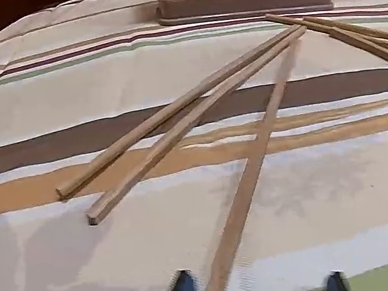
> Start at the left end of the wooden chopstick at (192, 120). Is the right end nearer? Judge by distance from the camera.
no
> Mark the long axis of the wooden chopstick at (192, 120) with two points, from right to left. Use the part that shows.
(304, 26) and (88, 221)
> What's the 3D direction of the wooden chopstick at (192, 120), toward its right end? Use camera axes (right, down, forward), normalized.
(0.56, -0.56, 0.61)
